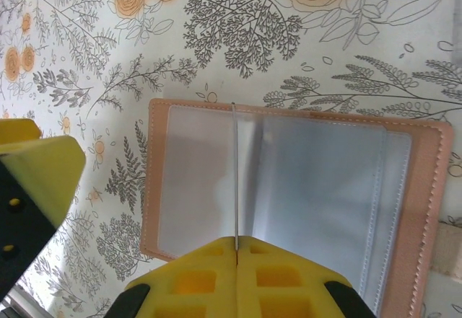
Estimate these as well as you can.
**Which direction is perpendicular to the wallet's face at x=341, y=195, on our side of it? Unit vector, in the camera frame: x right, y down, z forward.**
[-0.54, 0.11, -0.83]

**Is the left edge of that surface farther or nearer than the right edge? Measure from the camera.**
farther

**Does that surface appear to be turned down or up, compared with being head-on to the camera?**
down

